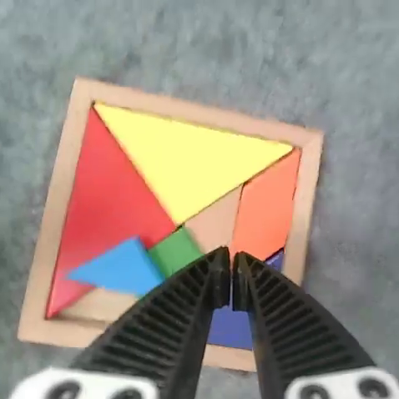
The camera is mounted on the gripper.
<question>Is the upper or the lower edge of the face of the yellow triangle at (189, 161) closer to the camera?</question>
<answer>lower</answer>
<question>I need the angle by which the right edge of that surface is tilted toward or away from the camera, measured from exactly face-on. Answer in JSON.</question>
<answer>{"direction": "toward", "degrees": 2}</answer>
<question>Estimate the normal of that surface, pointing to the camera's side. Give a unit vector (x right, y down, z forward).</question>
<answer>x=-0.01, y=-0.07, z=-1.00</answer>
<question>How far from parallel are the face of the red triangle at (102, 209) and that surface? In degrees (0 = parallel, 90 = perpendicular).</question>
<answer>2 degrees</answer>
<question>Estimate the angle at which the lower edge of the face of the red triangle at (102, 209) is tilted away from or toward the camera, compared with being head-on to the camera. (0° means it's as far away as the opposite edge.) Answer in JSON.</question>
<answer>{"direction": "toward", "degrees": 1}</answer>
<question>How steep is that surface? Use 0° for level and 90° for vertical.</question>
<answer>2 degrees</answer>
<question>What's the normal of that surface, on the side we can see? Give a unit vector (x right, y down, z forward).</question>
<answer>x=-0.04, y=-0.05, z=-1.00</answer>
